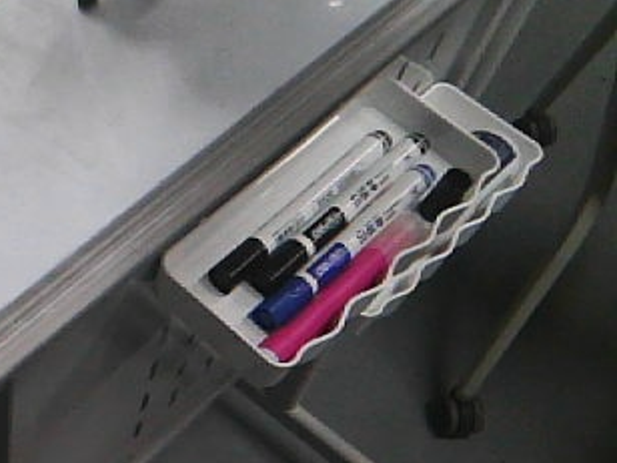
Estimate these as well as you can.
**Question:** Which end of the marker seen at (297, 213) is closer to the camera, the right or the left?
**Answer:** left

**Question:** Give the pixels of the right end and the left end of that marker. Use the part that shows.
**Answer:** (389, 134) and (213, 286)

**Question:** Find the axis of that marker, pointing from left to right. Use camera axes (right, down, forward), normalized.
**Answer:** [0.58, -0.53, 0.62]

